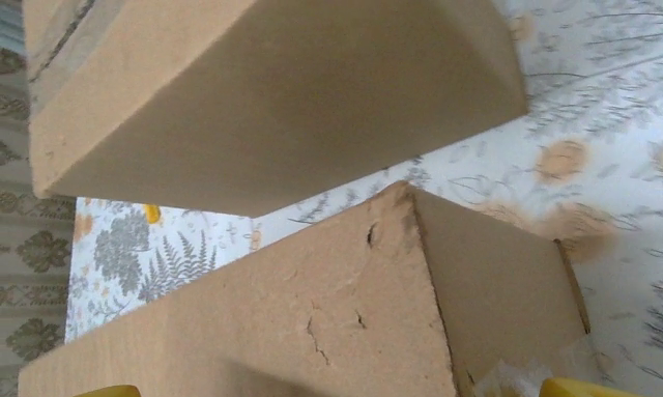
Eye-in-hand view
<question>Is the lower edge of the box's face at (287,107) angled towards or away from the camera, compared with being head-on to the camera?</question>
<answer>Away</answer>
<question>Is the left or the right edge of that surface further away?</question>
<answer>Right</answer>
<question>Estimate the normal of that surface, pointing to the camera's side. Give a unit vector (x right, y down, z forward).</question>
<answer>(0.16, 0.95, -0.26)</answer>
